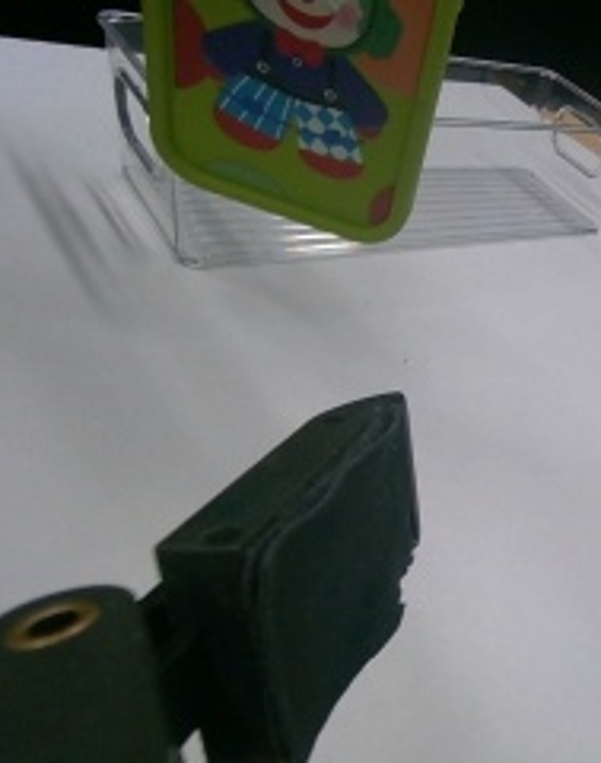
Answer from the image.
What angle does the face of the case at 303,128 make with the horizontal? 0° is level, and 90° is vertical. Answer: 86 deg.
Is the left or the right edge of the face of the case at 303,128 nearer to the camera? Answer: Right.
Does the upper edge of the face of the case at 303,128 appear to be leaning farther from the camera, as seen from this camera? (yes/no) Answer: No.
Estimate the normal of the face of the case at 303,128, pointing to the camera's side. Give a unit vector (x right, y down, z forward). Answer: (-0.30, 0.55, -0.78)
